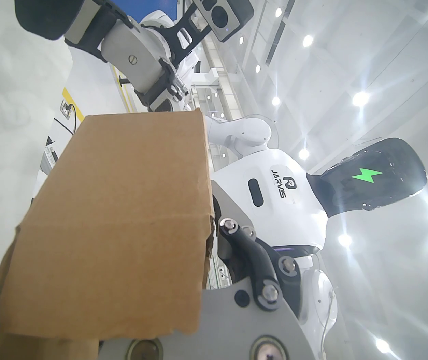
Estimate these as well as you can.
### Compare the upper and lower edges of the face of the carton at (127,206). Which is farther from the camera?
upper

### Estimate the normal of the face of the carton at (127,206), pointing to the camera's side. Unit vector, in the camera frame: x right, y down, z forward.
(0.06, -0.62, -0.78)

